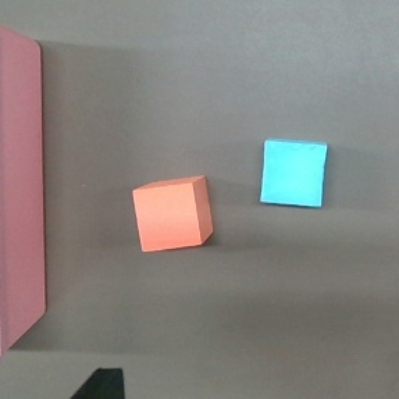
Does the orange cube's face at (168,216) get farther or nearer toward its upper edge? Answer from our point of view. Nearer
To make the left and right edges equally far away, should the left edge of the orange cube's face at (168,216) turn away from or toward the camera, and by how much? Turn it 14 degrees toward the camera
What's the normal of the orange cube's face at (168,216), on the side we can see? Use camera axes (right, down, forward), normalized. x=-0.19, y=0.17, z=-0.97
